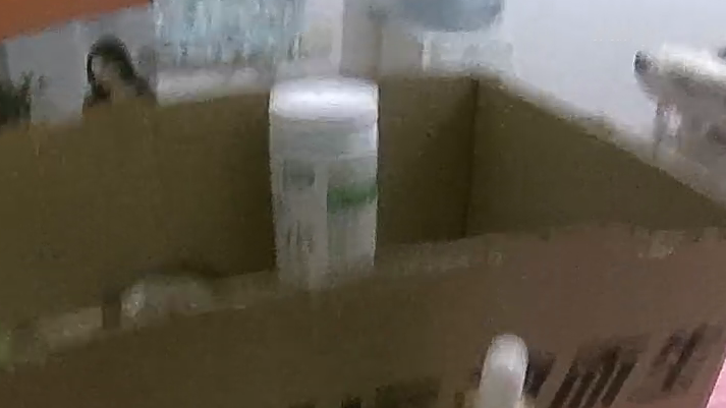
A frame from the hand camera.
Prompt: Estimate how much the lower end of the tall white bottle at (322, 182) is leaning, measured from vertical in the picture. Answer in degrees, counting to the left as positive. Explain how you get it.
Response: Ends: lower (327, 286); upper (319, 79)
Result: -2

